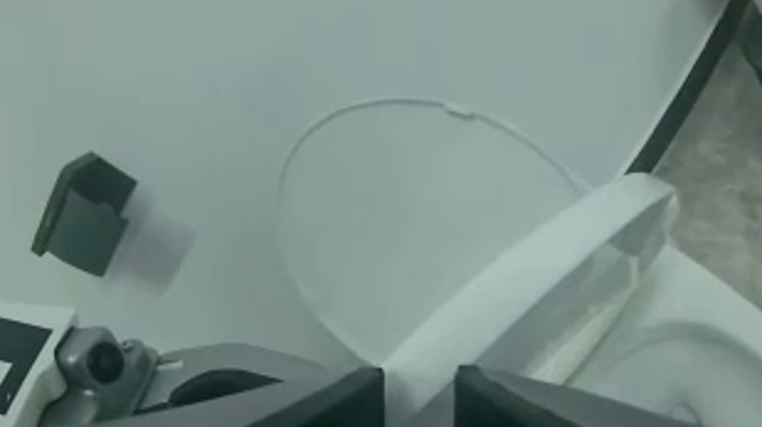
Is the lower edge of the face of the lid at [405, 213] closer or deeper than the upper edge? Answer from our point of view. deeper
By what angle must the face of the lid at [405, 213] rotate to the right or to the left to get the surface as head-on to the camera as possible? turn it to the left by 4 degrees
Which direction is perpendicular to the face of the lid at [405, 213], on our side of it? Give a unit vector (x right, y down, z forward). x=0.01, y=0.26, z=-0.97
